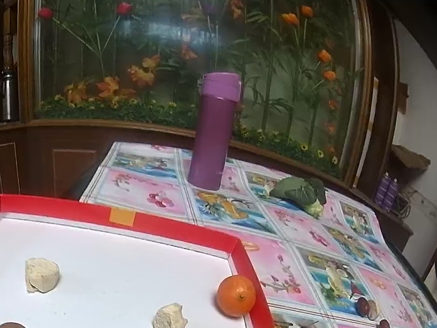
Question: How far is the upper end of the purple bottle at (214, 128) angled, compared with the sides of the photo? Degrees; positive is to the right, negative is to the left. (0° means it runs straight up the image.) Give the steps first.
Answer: Ends: upper (223, 70); lower (201, 188)
Result: 10

